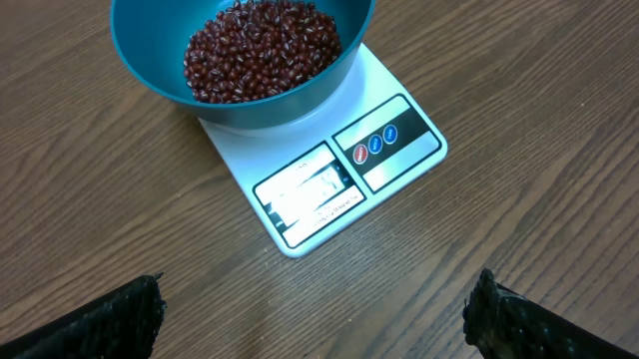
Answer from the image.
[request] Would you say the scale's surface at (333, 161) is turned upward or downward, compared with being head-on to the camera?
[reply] up
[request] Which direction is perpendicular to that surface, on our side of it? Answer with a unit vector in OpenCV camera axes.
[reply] x=-0.03, y=-0.25, z=-0.97
